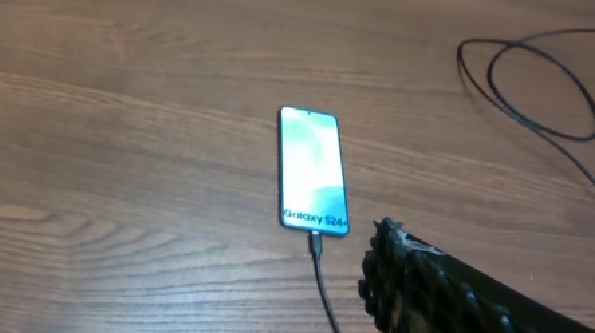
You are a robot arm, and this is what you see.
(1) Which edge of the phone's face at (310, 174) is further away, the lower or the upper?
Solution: upper
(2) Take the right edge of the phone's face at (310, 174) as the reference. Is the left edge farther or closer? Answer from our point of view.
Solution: closer
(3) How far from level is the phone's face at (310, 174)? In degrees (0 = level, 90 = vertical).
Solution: 1°
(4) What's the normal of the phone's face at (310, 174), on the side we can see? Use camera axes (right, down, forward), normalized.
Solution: [0.35, -0.45, -0.82]
